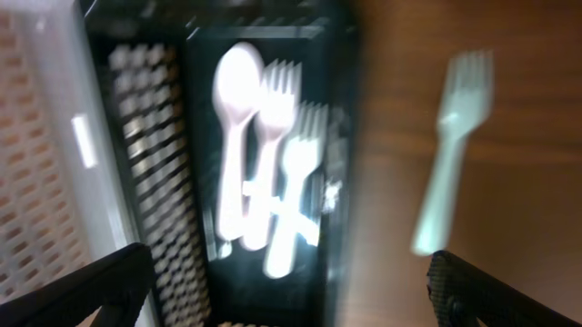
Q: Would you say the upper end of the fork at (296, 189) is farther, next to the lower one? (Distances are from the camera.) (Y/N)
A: N
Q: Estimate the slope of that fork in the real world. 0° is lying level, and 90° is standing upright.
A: 0°
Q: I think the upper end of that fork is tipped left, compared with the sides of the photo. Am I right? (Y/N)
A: N
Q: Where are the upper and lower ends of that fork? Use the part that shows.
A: (316, 103) and (274, 278)
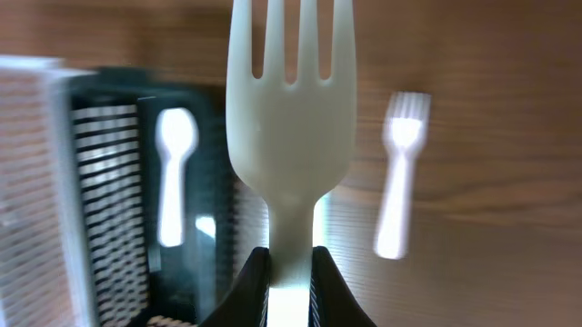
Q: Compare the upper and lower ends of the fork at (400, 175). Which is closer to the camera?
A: upper
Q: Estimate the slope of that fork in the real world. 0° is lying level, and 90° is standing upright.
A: 1°
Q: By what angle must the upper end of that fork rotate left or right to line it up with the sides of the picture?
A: turn it left by 7°
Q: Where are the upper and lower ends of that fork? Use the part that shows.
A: (410, 92) and (389, 258)
